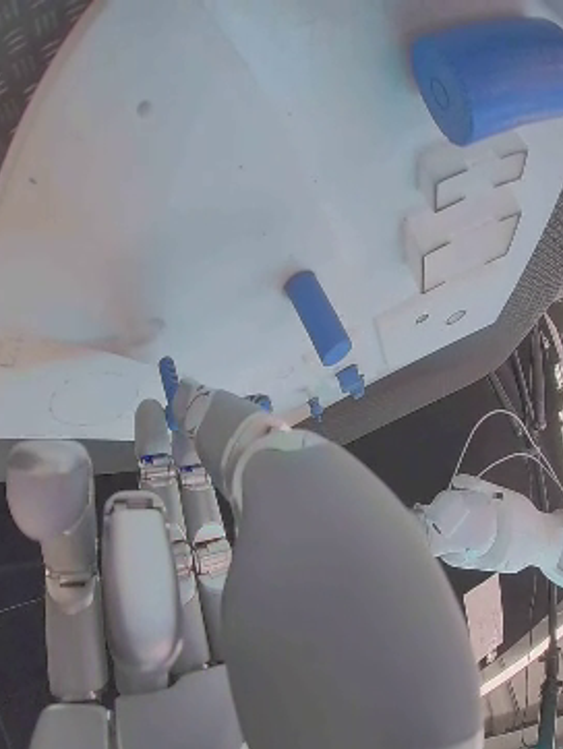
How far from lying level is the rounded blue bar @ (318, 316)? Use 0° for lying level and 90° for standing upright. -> 81°
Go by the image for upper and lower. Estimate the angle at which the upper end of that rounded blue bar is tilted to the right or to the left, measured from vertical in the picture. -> Left by 26°
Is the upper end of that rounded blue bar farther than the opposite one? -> Yes
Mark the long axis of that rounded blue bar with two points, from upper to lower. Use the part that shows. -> (296, 273) and (338, 360)
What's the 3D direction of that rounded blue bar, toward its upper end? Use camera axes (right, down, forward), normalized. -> [-0.37, -0.80, 0.48]
